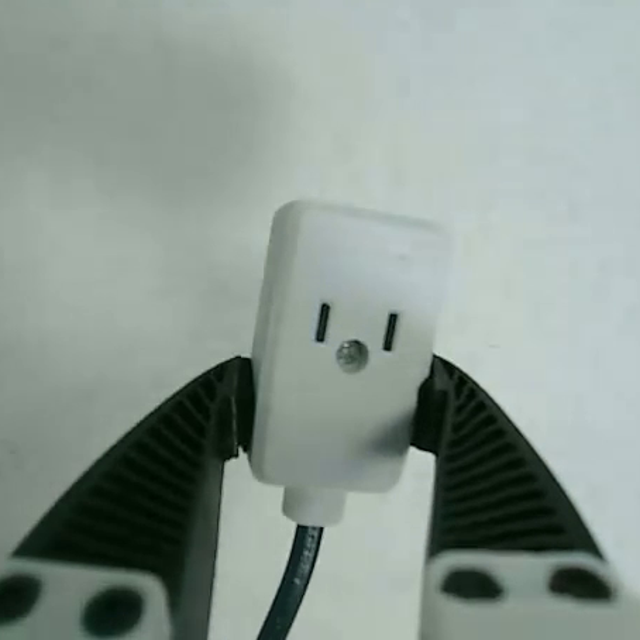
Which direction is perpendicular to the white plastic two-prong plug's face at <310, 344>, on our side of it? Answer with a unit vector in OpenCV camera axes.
(0.07, 0.16, -0.98)
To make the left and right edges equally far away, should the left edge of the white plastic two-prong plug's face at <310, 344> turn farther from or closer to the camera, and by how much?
turn it farther from the camera by 3°
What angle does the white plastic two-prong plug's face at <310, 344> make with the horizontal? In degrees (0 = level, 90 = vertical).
17°
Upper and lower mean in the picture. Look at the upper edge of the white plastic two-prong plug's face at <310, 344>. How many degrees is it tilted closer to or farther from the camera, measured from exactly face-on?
closer to the camera by 11°
